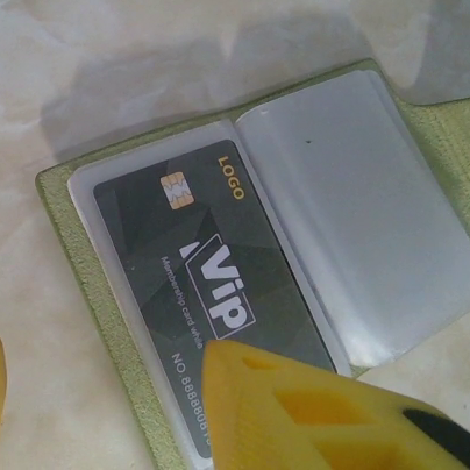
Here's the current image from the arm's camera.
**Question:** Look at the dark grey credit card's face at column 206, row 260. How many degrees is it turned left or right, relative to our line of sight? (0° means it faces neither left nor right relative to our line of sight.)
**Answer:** 26 degrees right

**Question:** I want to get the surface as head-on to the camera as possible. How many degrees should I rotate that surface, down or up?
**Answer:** Turn it 6 degrees down

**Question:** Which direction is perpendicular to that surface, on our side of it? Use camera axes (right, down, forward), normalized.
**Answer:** x=0.48, y=-0.14, z=-0.86

